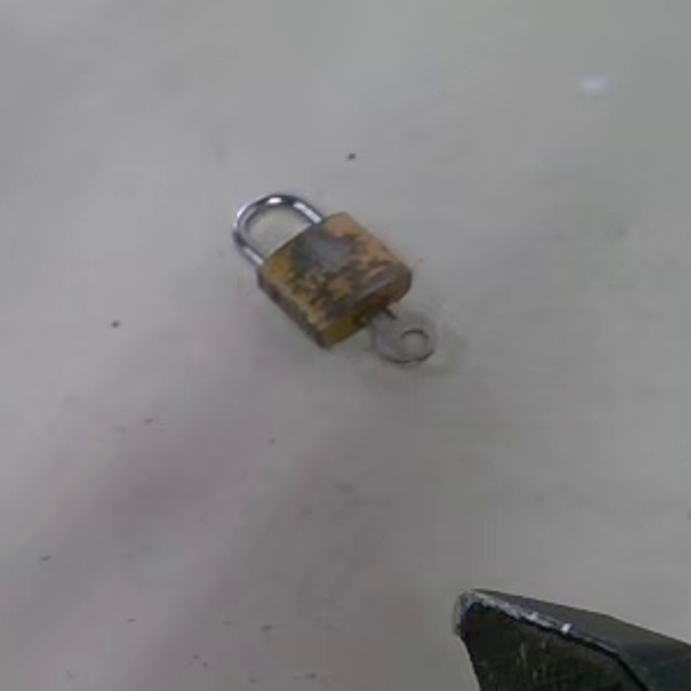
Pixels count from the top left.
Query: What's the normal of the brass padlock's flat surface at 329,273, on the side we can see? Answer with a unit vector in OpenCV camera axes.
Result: (-0.12, -0.53, -0.84)
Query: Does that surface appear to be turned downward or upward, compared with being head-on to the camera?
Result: Up
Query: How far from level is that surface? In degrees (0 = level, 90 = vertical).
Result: 7 degrees
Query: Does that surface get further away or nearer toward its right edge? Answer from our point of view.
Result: Nearer
